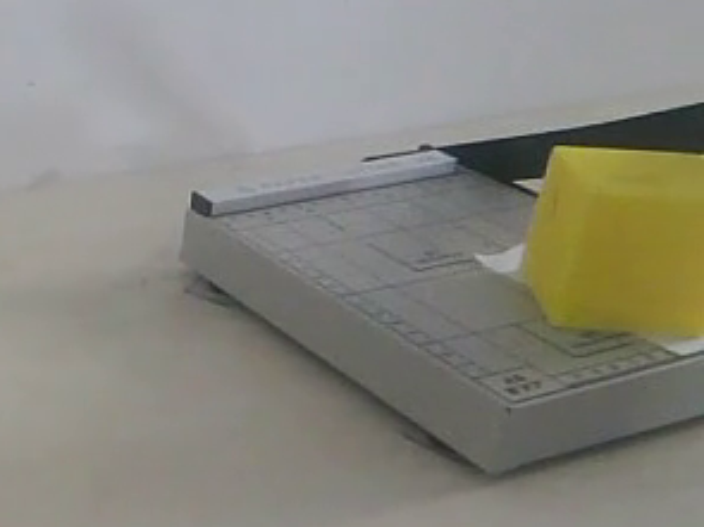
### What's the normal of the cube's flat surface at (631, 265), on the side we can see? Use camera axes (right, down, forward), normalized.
(0.10, 0.41, -0.91)

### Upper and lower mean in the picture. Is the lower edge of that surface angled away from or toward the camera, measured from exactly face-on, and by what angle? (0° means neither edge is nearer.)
26 degrees away from the camera

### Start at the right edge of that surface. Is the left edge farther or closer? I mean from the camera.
Closer

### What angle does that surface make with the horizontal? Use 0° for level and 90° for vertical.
89 degrees

